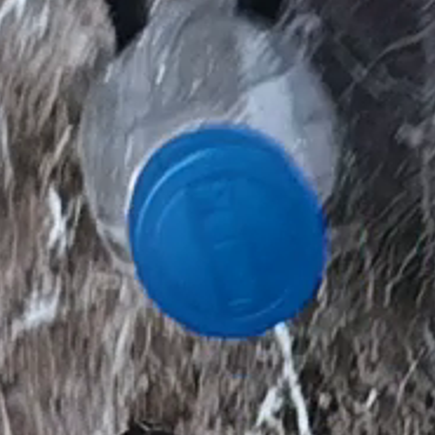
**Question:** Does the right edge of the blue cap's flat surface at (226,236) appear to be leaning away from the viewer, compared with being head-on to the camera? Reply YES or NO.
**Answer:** YES

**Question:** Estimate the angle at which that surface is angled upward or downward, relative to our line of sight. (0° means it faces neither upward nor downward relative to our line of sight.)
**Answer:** down by 18 degrees

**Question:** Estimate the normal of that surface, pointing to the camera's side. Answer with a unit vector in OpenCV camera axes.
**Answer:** x=0.14, y=0.29, z=-0.95

